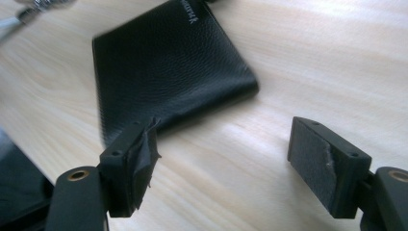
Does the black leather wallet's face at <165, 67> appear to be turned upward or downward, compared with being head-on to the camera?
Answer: upward
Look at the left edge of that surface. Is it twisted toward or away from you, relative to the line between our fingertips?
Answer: away from me
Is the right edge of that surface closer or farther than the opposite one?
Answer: closer
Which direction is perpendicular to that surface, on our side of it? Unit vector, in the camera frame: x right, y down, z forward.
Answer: x=-0.29, y=-0.34, z=-0.89
